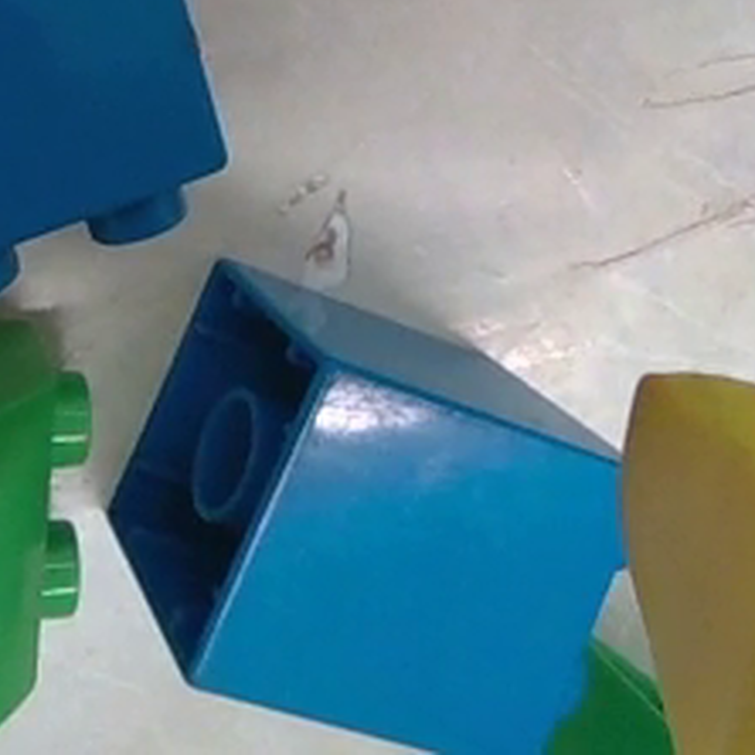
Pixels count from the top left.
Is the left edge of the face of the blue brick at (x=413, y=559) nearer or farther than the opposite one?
Nearer.
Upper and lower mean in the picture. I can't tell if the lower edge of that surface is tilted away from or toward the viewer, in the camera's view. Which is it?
Away.
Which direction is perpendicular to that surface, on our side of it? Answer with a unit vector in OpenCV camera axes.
(0.40, 0.36, -0.84)
